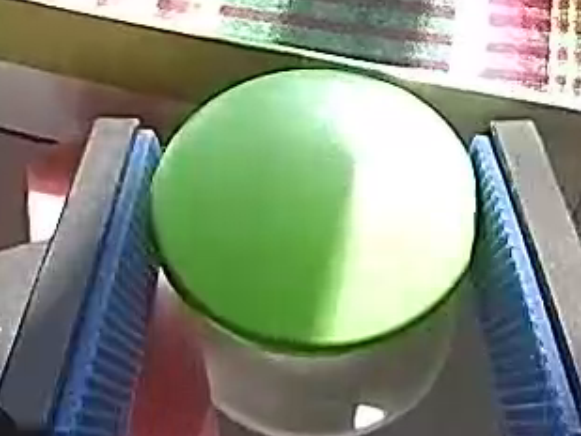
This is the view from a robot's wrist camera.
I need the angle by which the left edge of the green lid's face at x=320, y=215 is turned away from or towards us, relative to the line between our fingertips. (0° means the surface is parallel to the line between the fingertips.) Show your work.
Normal (right, down, forward): (-0.01, -0.44, -0.90)
Line between the fingertips: (1.00, 0.00, -0.01)
Result: 1 deg away from us
